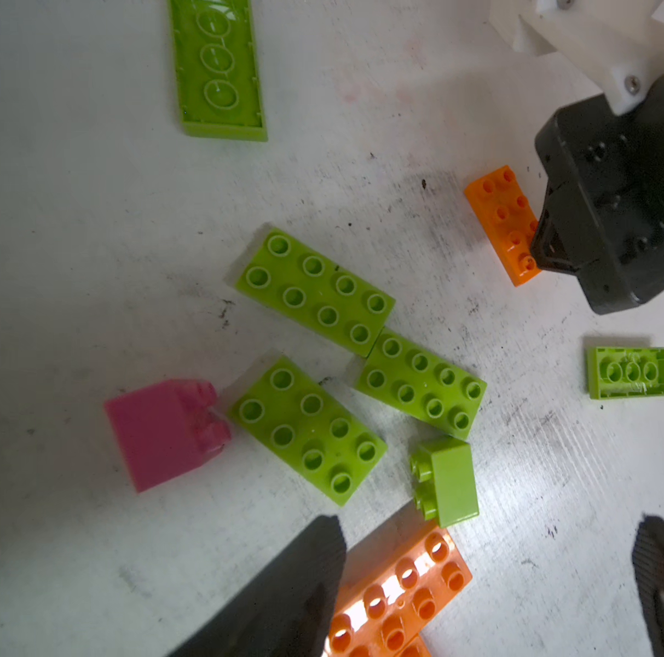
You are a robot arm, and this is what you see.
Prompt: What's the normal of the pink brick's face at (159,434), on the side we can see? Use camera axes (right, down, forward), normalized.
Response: [0.01, -0.09, -1.00]

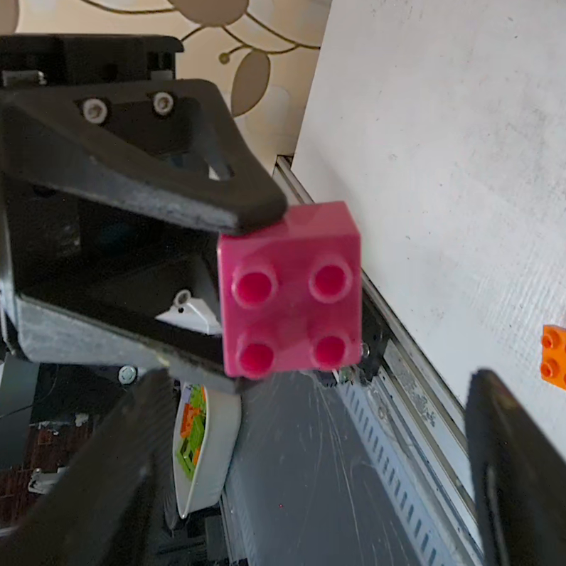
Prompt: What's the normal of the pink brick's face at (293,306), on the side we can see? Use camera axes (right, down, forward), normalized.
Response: [0.07, 0.49, -0.87]

